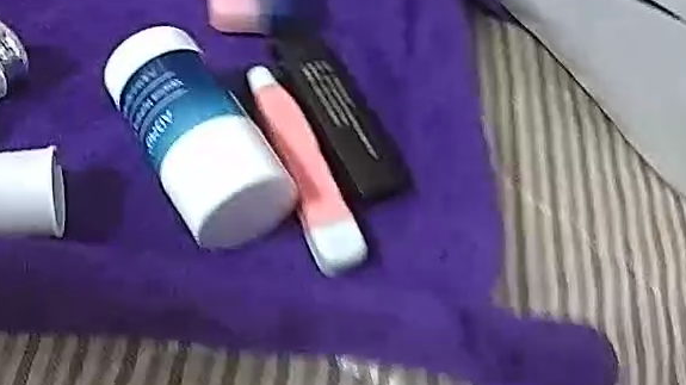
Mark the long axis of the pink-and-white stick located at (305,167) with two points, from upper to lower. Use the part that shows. (259,66) and (349,270)
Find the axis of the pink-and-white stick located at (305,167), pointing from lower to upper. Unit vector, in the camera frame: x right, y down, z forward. x=-0.36, y=-0.78, z=0.51
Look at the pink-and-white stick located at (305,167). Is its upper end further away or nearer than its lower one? further away
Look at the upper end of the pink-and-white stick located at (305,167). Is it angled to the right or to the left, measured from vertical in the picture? left
